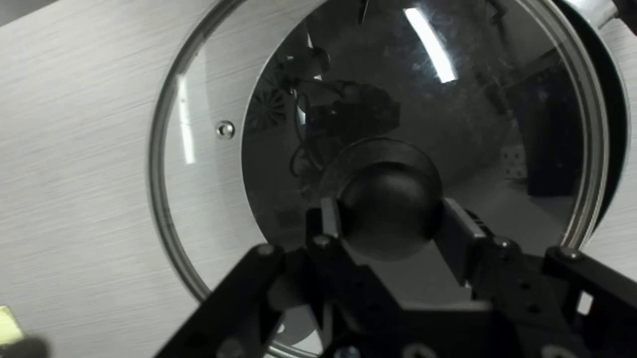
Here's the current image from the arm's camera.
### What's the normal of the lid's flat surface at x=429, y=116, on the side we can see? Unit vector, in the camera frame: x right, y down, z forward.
(-0.06, 0.22, -0.97)

